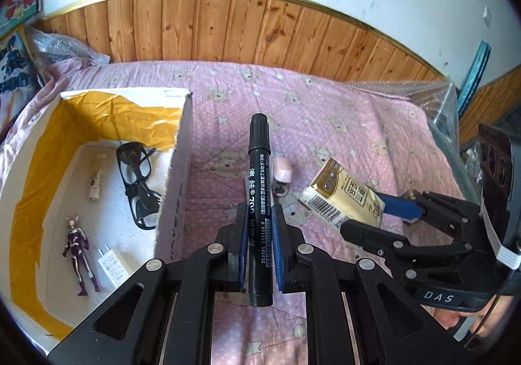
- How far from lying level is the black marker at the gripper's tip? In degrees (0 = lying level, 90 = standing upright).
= 8 deg
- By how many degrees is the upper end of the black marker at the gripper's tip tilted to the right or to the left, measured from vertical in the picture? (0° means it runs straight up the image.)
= 1 deg to the left
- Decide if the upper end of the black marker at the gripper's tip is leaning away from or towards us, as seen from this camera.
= Away from us
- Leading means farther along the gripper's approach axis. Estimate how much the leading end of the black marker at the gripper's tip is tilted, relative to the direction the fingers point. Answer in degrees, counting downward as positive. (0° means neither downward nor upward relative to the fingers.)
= -44
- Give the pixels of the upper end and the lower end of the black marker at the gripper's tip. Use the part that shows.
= (259, 113) and (260, 306)
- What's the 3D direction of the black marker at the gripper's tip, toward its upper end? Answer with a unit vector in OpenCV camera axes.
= [-0.01, -0.92, 0.40]
